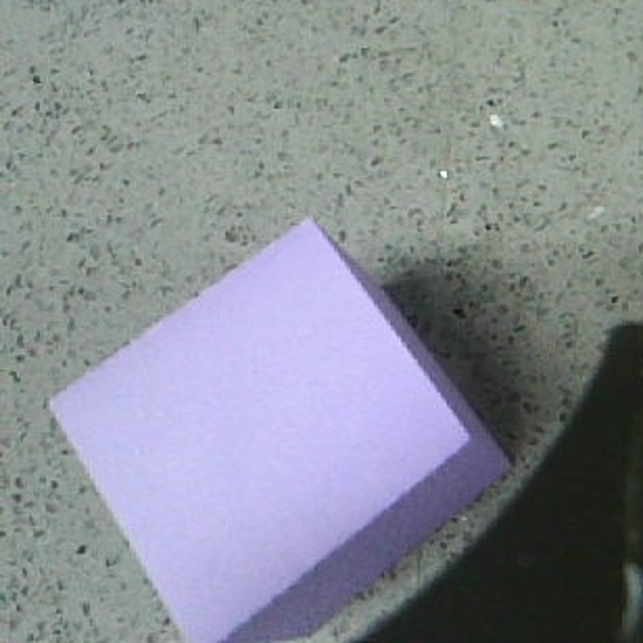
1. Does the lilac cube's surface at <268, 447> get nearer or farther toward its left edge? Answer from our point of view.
farther
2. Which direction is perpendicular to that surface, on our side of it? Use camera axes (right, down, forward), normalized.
(-0.29, -0.20, -0.94)
